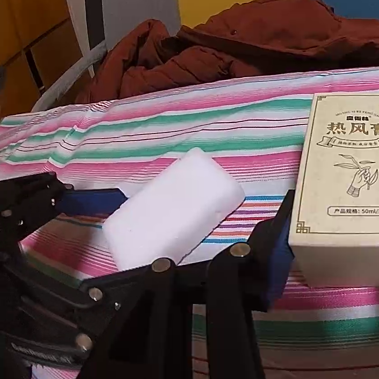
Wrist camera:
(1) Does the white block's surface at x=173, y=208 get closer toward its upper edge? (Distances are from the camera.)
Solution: no
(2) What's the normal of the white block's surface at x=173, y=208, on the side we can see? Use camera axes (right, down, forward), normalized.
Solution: x=-0.40, y=-0.56, z=-0.72
